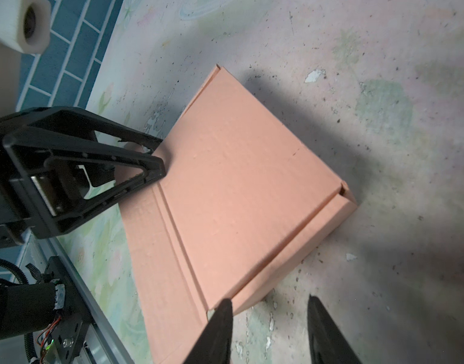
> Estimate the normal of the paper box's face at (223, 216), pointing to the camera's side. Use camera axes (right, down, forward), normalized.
x=-0.61, y=-0.29, z=-0.74
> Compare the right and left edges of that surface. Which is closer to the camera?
The right edge.
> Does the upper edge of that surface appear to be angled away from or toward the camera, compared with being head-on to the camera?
Away from the camera.
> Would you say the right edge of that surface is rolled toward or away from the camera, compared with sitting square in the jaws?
Toward the camera.
